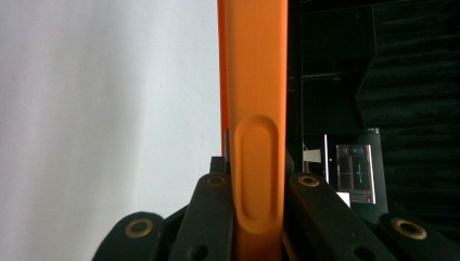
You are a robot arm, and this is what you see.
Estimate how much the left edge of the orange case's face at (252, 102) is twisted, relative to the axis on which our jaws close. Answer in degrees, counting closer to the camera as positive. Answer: -2
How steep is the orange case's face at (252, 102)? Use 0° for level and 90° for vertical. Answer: 74°
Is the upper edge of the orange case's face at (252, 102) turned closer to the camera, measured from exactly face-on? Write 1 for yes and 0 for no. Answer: 1
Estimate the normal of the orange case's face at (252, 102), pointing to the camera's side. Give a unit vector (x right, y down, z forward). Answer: (-0.03, 0.29, -0.96)
